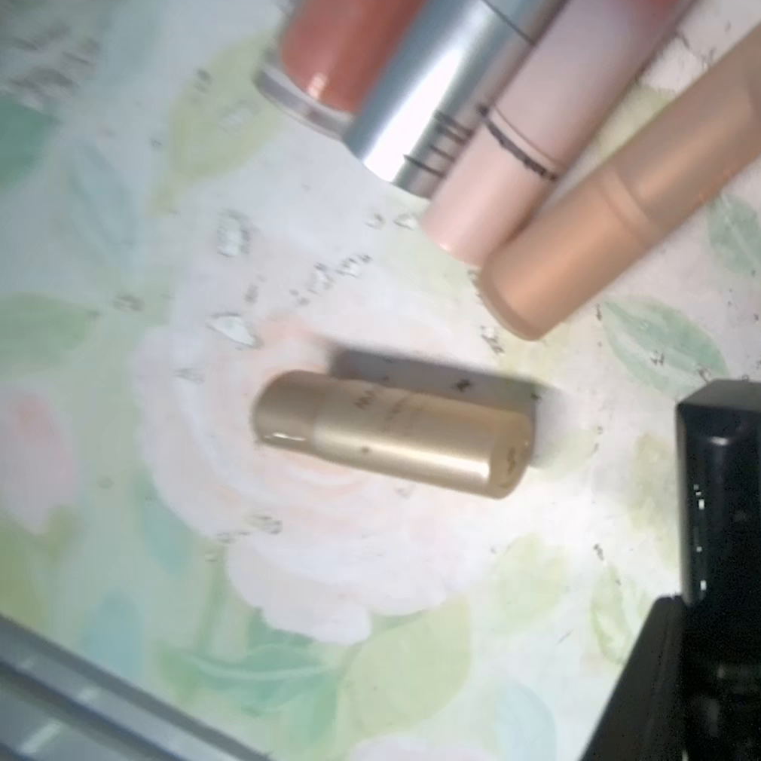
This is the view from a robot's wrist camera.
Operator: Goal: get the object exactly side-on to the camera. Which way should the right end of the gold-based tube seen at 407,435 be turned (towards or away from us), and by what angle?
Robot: Turn it away from us by 35°.
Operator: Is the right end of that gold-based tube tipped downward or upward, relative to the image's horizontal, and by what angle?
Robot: Down by 12°.
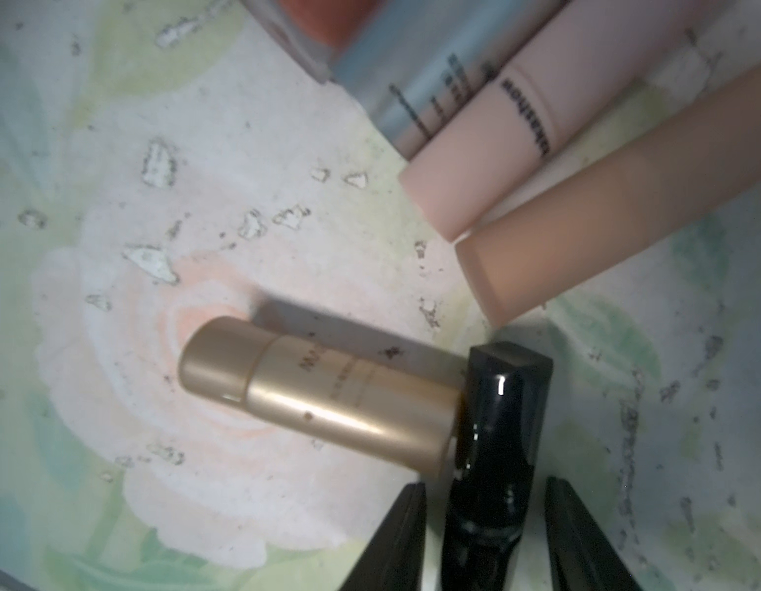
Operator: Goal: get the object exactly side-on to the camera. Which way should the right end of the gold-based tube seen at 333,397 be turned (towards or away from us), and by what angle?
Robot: Turn it away from us by 18°.
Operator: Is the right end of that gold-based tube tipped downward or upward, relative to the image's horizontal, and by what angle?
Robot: Down by 19°.
